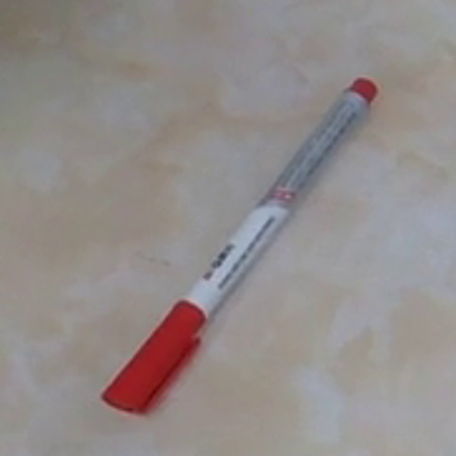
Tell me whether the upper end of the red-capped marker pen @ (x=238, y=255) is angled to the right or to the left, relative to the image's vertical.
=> To the right.
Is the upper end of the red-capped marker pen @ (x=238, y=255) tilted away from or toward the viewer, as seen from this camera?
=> Away from the viewer.
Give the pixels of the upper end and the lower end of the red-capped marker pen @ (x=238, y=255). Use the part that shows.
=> (x=369, y=80) and (x=120, y=412)
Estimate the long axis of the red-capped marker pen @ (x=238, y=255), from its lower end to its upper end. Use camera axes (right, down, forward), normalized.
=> [0.52, -0.73, 0.45]
